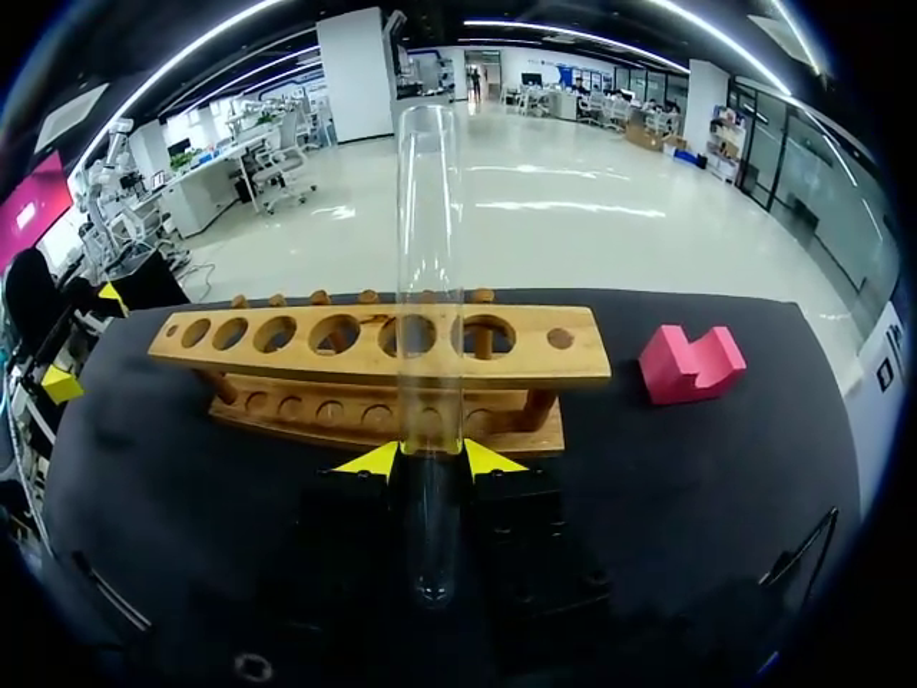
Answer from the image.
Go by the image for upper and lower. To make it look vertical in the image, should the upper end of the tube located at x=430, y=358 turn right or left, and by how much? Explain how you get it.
Ends: upper x=430, y=106; lower x=434, y=608
Result: 0°

